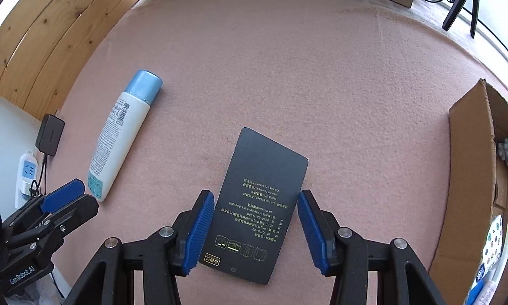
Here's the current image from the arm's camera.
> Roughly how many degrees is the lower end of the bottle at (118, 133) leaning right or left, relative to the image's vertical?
left by 25 degrees
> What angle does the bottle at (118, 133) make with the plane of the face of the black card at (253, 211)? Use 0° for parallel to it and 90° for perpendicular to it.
3 degrees
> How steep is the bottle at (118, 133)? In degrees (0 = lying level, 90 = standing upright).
3 degrees
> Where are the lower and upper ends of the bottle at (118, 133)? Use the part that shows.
(94, 199) and (152, 72)
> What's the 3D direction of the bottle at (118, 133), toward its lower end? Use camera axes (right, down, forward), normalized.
(-0.42, 0.90, -0.13)
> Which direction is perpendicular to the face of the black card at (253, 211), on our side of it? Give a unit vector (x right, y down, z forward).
(0.13, -0.14, -0.98)
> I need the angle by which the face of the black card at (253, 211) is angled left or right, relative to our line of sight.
right by 7 degrees
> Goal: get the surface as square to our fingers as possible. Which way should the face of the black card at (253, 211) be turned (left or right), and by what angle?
turn it left by 8 degrees
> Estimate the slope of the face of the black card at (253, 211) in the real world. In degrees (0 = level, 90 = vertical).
19 degrees
